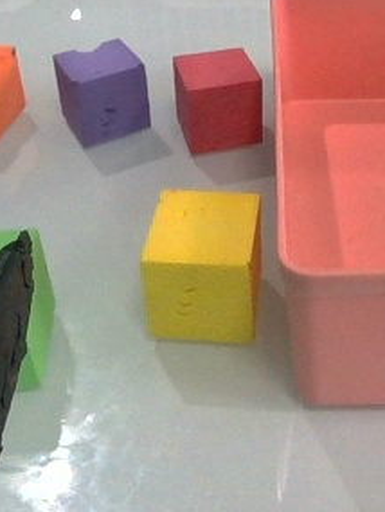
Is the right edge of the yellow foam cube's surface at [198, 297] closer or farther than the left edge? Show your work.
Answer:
Normal (right, down, forward): (-0.20, 0.68, -0.71)
Result: Closer
